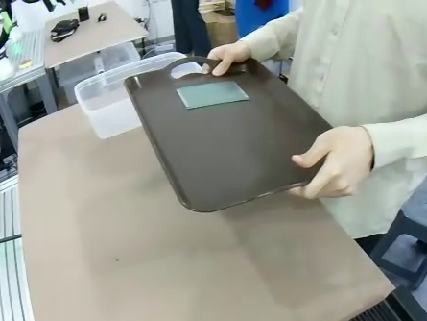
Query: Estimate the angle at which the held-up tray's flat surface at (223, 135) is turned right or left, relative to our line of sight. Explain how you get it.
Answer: Normal (right, down, forward): (0.03, -0.76, -0.65)
Result: right by 5°
